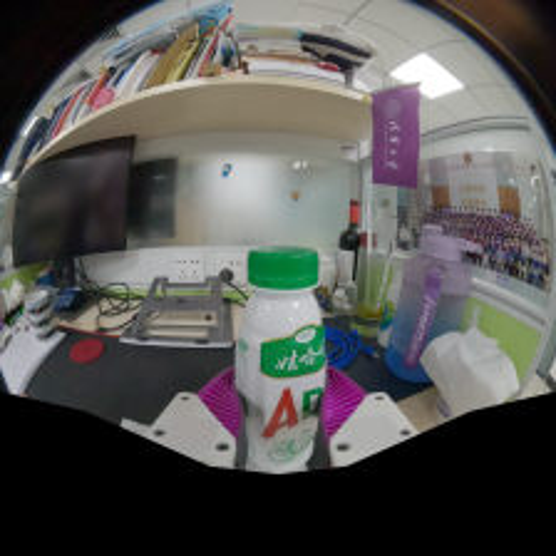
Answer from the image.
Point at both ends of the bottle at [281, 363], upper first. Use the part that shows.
[282, 248] and [280, 473]
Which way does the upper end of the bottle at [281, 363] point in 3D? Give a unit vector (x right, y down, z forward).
(0.00, -1.00, -0.07)
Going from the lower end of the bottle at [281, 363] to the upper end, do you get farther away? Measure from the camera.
Nope
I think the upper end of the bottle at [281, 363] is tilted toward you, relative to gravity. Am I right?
Nope
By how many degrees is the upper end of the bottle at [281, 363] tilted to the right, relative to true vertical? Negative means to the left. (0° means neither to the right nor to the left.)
-2
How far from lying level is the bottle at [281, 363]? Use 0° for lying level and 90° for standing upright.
79 degrees
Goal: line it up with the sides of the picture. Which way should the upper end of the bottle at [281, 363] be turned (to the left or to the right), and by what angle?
Turn it 1 degree left
